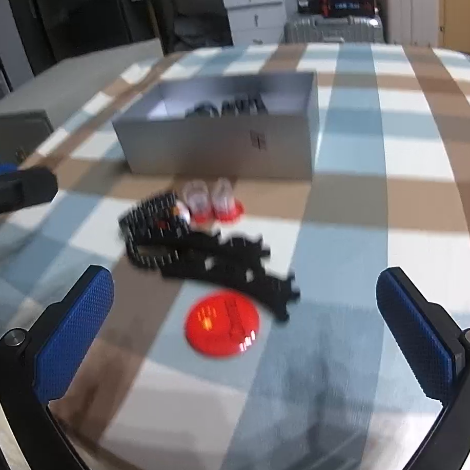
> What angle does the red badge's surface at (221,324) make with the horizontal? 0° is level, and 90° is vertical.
4°
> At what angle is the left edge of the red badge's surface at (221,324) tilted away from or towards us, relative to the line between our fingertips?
away by 6°
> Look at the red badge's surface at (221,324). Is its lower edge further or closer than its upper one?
closer
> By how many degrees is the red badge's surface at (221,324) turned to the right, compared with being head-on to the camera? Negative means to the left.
-11
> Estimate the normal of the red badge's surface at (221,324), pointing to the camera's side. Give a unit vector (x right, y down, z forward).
(-0.13, -0.64, -0.76)
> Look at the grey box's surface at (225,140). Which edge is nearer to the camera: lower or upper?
upper
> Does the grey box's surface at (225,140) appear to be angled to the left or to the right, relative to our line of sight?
left
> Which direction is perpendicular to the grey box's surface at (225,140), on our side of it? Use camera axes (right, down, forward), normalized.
(-0.28, 0.74, -0.62)
